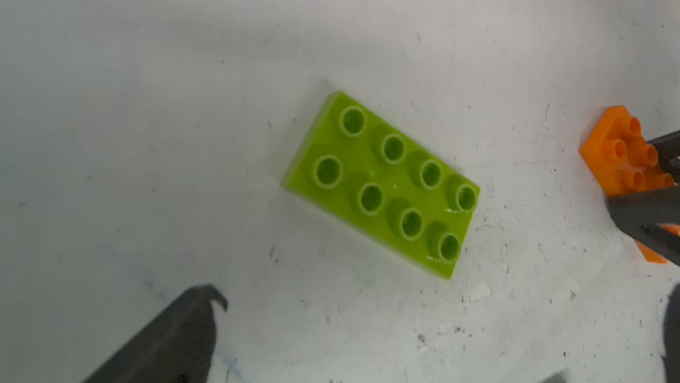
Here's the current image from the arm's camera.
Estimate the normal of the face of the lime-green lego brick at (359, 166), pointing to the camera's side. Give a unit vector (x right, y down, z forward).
x=0.39, y=0.01, z=-0.92
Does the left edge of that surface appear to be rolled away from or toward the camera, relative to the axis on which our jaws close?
toward the camera
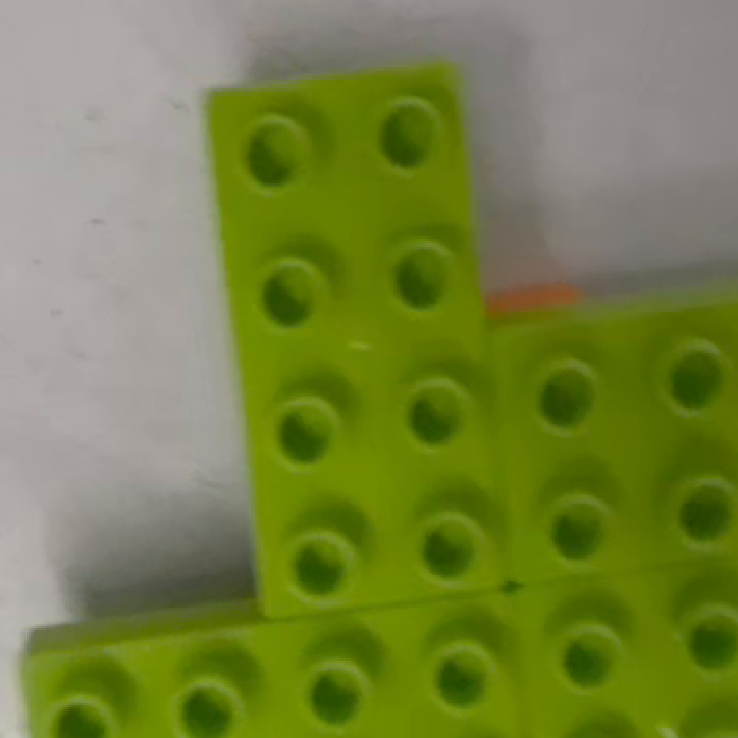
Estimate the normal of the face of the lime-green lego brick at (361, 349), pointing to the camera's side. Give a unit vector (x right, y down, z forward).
x=0.08, y=0.22, z=-0.97
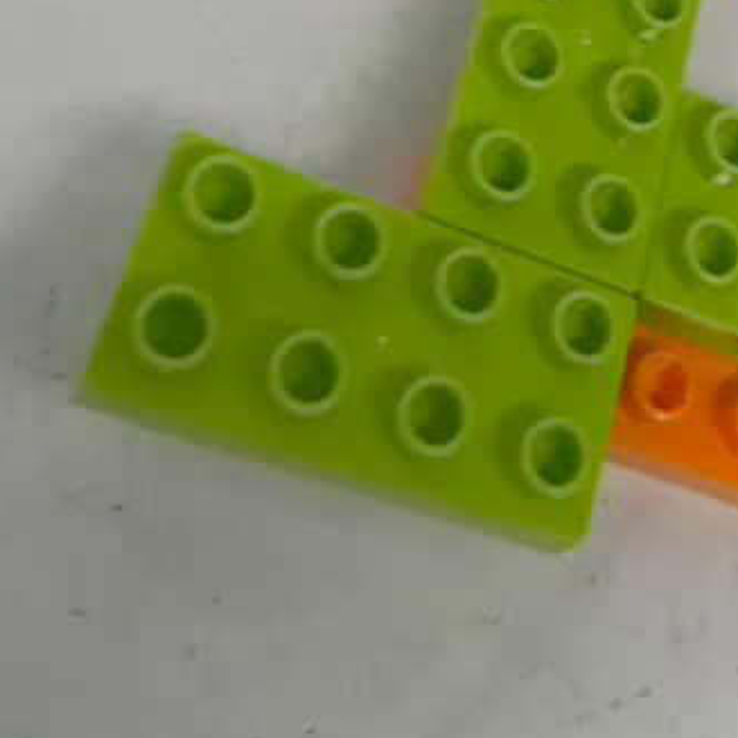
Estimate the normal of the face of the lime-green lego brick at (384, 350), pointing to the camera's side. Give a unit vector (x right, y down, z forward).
x=0.25, y=-0.22, z=-0.94
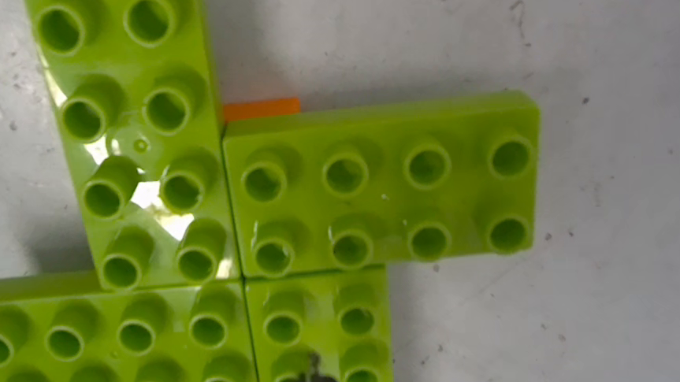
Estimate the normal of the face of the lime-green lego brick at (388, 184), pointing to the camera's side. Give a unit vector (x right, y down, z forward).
x=0.05, y=0.42, z=-0.90
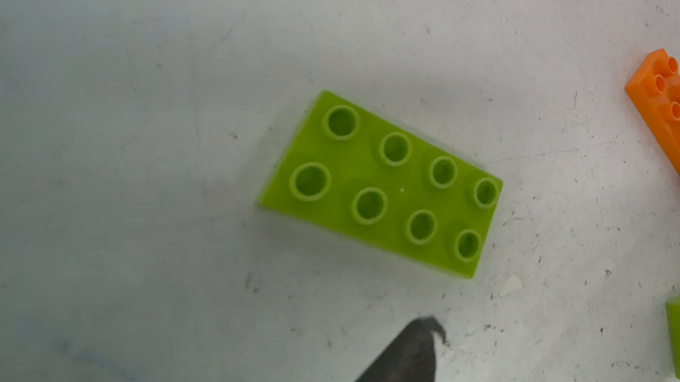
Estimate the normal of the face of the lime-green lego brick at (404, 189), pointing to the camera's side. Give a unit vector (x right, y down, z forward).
x=0.29, y=-0.07, z=-0.95
